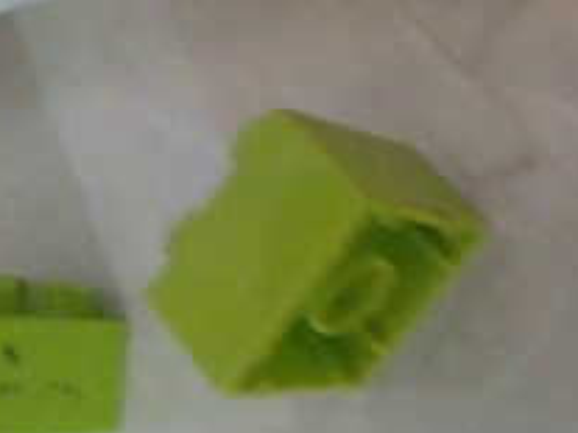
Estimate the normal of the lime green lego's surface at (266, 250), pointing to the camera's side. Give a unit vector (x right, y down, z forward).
x=-0.59, y=-0.11, z=-0.80

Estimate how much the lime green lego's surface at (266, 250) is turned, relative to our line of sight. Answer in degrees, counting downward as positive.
-6

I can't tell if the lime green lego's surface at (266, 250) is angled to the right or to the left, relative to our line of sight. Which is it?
To the left

